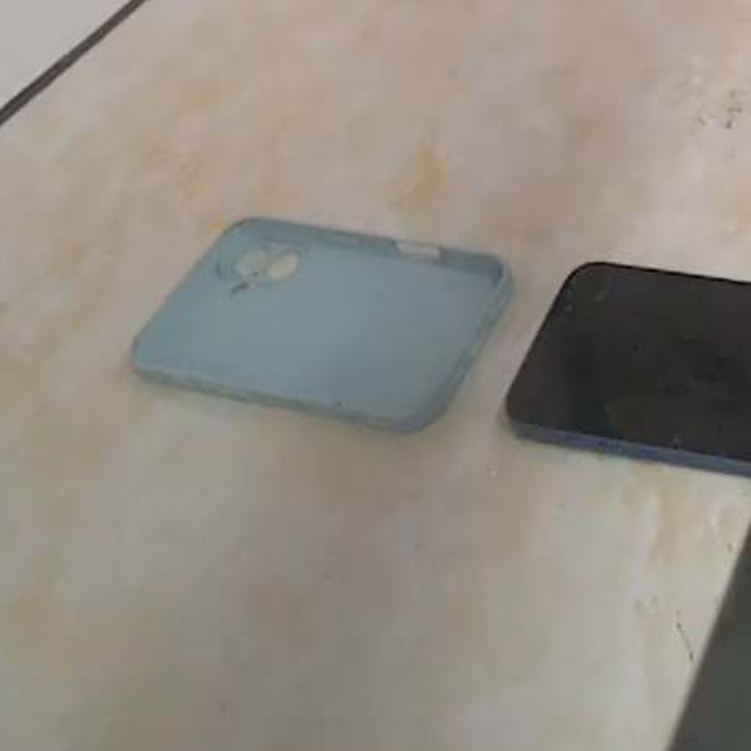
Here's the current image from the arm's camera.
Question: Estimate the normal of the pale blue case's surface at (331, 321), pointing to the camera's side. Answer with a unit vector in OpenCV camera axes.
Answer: x=-0.35, y=-0.62, z=-0.71

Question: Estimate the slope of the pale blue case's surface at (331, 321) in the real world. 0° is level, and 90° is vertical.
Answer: 1°.

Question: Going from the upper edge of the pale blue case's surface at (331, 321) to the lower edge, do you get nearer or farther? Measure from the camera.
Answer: Nearer.

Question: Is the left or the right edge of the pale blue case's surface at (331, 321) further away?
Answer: Left.

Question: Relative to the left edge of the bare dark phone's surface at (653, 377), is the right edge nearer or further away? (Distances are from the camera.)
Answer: Nearer.

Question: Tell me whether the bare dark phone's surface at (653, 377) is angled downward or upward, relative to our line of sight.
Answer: Up.

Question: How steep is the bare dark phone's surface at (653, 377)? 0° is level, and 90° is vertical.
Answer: 2°.

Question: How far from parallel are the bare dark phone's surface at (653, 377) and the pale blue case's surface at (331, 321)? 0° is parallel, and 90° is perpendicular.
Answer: 2°.

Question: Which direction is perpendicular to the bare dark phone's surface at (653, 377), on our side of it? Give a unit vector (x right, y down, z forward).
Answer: x=-0.35, y=-0.59, z=-0.72

